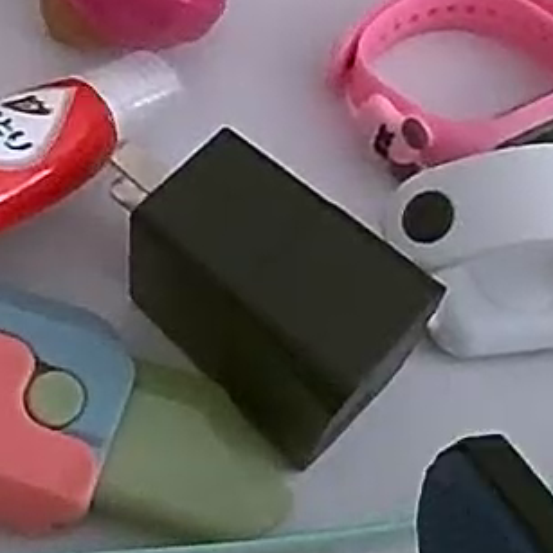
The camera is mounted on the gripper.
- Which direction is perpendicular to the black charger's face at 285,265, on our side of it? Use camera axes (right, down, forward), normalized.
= x=0.07, y=-0.47, z=-0.88
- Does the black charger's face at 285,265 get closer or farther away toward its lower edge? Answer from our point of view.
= Closer
